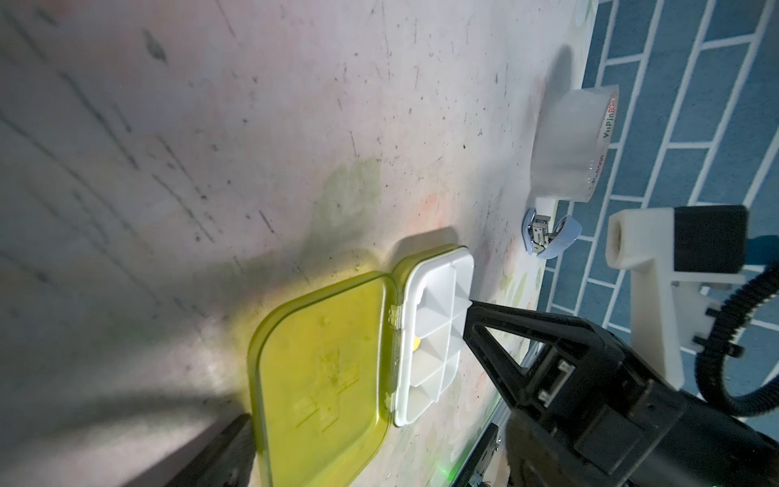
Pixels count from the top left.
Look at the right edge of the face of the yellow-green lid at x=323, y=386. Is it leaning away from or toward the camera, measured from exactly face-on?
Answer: Away
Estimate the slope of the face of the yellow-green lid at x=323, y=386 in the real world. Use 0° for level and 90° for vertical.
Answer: 1 degree
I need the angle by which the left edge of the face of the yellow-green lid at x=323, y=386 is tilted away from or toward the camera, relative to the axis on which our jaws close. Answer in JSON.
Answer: {"direction": "toward", "degrees": 45}
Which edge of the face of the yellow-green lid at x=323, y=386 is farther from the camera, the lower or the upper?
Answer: The lower edge
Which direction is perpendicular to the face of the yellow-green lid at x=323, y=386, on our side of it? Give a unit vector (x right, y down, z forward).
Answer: (0.73, 0.22, -0.65)
